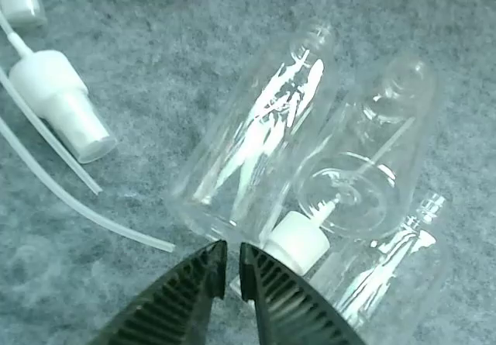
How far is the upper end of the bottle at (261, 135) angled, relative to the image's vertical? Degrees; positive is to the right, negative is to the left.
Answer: 29
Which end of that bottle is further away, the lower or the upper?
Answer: the upper end
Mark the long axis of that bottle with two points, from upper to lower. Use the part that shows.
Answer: (323, 22) and (206, 237)
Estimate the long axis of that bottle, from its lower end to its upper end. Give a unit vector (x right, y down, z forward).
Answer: x=0.44, y=-0.81, z=0.39
